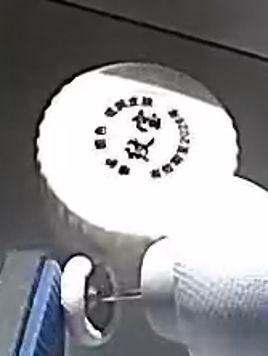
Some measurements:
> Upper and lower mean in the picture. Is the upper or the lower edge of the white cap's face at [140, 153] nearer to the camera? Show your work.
Normal (right, down, forward): (0.02, -0.45, -0.89)
Result: Lower.
